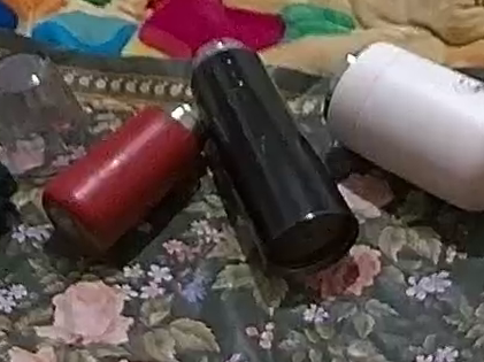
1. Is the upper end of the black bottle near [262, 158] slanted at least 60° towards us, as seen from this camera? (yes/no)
no
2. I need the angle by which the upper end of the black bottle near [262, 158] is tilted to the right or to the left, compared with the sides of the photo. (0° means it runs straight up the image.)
25° to the left
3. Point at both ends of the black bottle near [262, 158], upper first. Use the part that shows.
[210, 43] and [315, 271]
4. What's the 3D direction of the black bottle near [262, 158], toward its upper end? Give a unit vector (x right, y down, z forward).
x=-0.29, y=-0.72, z=0.63
